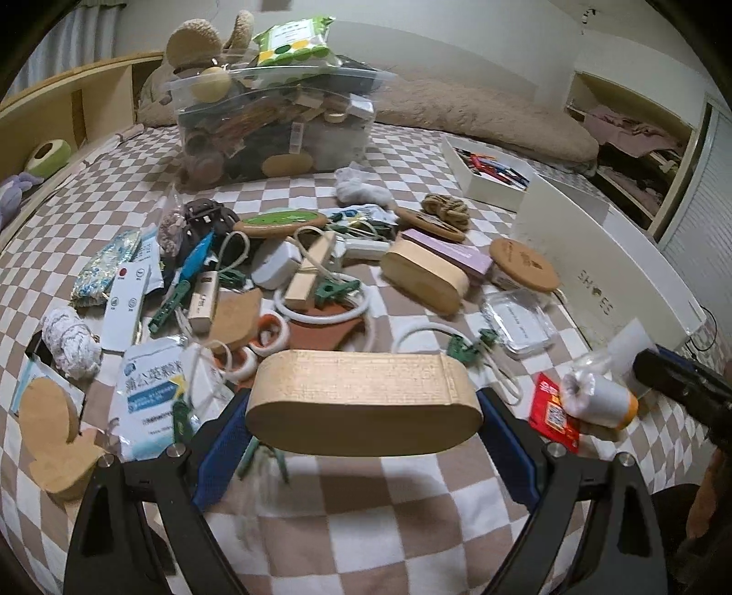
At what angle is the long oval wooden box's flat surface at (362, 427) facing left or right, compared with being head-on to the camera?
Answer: 1° right
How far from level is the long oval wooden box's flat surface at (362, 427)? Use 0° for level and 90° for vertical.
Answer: 81°
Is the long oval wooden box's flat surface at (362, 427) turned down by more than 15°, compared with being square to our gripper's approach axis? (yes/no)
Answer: yes
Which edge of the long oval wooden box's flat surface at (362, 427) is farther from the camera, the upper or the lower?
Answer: the lower edge
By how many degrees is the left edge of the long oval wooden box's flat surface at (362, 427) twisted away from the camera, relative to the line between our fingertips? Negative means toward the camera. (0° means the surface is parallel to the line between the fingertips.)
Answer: 0
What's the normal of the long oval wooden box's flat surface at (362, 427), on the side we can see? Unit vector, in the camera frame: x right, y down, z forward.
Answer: [0.02, 0.58, -0.81]
